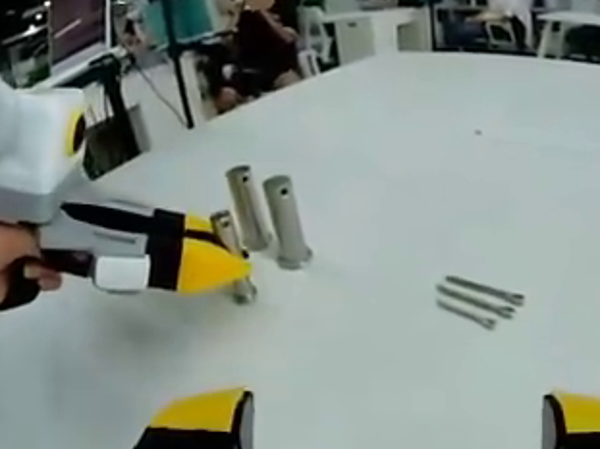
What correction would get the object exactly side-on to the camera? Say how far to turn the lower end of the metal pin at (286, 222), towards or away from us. Turn it 29 deg towards us.
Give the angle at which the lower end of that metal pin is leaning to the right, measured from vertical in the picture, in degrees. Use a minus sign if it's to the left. 14
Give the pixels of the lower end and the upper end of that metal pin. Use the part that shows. (298, 268) and (275, 176)
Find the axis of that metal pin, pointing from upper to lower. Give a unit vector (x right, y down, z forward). [0.20, 0.85, 0.48]
